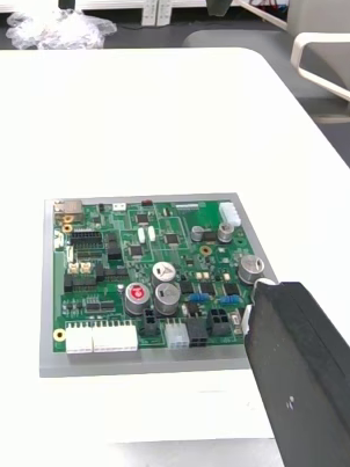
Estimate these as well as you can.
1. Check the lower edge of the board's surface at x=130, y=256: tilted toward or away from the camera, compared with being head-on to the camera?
Toward.
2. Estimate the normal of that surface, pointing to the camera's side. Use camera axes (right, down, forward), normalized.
(0.14, -0.66, -0.74)
